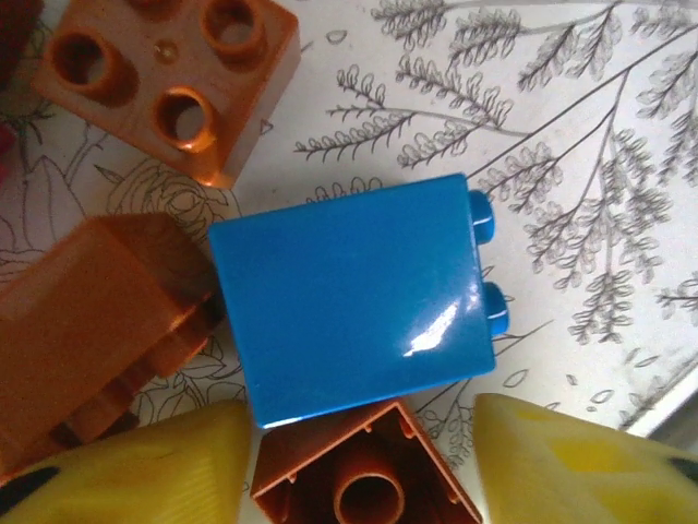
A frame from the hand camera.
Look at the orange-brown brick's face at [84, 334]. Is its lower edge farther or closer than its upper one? farther
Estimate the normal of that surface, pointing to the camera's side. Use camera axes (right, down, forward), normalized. x=0.12, y=0.10, z=-0.99
